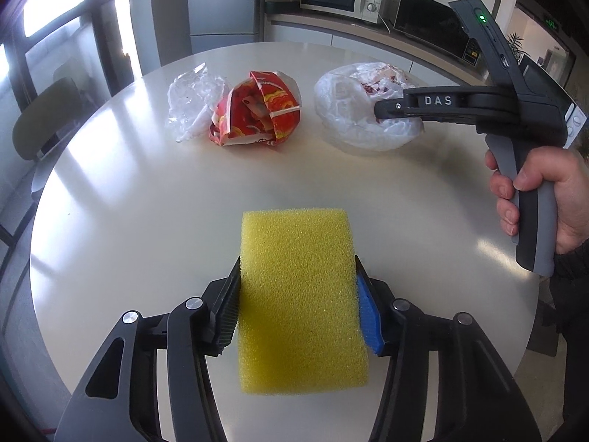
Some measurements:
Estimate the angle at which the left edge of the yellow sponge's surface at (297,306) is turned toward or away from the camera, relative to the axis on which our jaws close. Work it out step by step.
Normal (right, down, forward): x=0.00, y=-0.43, z=-0.90
Line between the fingertips: x=1.00, y=0.01, z=0.00
Result: 0 degrees
